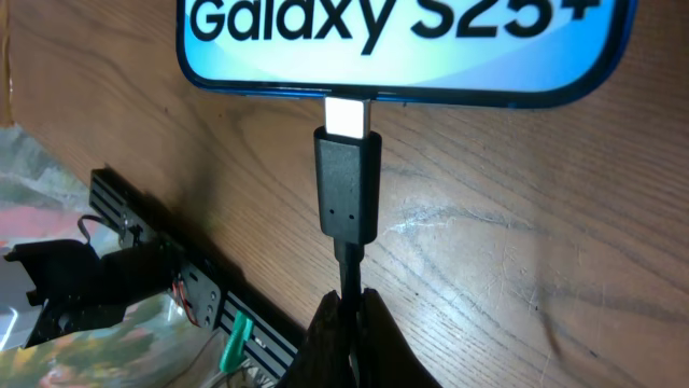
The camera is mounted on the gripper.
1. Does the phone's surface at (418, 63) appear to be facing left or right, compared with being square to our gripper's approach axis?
Left.
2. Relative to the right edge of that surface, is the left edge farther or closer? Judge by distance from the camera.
Farther.
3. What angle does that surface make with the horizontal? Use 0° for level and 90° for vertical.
7 degrees.
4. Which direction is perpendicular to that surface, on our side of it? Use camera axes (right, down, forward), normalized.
(-0.41, 0.22, -0.89)
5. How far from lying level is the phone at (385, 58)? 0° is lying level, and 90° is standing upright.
7 degrees.
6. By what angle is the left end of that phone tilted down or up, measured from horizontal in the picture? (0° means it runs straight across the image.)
Up by 2 degrees.
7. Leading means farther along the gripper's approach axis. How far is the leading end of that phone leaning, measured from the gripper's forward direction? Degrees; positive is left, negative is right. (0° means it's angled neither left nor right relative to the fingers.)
66
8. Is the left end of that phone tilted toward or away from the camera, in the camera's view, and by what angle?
Away from the camera by 24 degrees.
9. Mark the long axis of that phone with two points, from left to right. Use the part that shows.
(177, 51) and (619, 67)
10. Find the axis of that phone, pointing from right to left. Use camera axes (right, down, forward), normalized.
(-0.91, -0.18, 0.37)
